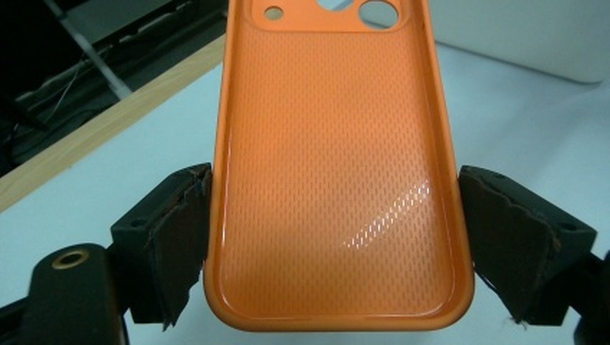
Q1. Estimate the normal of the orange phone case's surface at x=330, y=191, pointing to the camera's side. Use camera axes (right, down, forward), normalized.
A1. (-0.03, -0.31, -0.95)

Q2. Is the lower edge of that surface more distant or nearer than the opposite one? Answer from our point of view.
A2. Nearer

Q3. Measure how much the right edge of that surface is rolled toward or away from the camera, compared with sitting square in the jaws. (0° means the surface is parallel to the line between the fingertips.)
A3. Toward the camera by 2 degrees

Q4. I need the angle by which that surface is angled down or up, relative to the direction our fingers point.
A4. Up by 36 degrees

